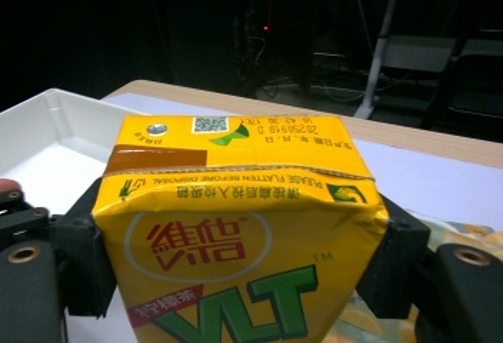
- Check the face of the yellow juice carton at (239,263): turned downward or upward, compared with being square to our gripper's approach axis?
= Down.
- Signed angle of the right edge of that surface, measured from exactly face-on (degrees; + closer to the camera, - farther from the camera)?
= -6
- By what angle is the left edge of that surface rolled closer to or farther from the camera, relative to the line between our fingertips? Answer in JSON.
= {"direction": "farther", "degrees": 2}
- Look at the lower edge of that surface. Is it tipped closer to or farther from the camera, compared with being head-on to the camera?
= Farther.
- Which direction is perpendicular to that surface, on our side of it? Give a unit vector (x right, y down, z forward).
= (0.11, 0.55, -0.83)
